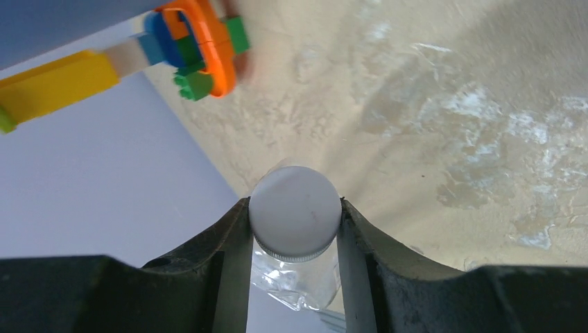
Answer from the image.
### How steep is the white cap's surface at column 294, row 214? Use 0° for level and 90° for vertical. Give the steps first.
Normal (right, down, forward): (-0.02, -0.35, -0.94)
Up: (-0.72, 0.54, -0.43)
Result: 76°

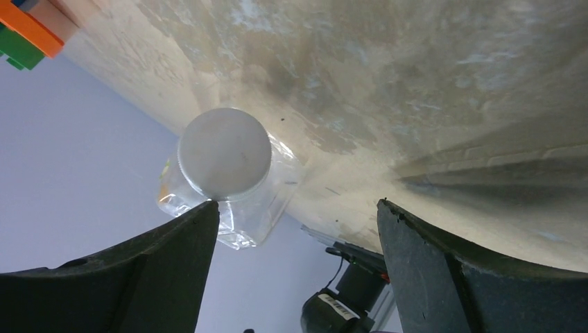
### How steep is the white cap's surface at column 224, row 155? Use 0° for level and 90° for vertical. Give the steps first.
Normal (right, down, forward): (0.13, -0.11, -0.99)
Up: (-0.55, 0.81, -0.21)
Result: 87°

